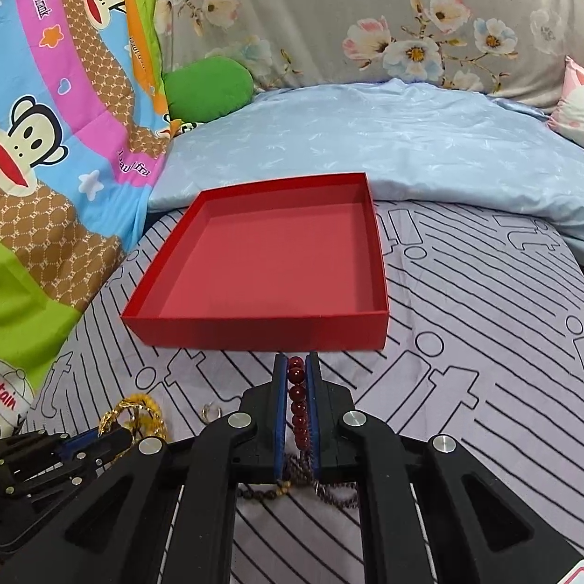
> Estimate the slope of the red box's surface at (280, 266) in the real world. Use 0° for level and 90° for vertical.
0°
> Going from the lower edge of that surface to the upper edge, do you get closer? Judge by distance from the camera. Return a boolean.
False
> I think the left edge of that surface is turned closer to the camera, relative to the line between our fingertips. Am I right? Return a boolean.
False
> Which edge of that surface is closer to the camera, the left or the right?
Right
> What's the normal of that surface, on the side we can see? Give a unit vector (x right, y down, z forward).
(-0.18, -0.67, -0.72)
